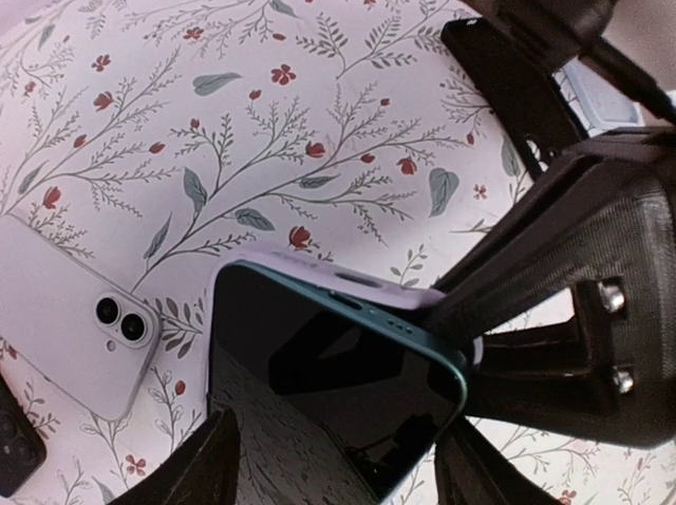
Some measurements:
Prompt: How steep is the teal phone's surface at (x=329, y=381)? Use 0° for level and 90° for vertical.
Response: 41 deg

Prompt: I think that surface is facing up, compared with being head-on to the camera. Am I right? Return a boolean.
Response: false

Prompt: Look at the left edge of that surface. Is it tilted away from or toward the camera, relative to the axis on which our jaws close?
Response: away

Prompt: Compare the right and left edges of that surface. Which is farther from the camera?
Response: left

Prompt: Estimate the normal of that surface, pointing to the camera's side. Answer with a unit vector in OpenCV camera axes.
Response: x=-0.38, y=0.29, z=-0.88

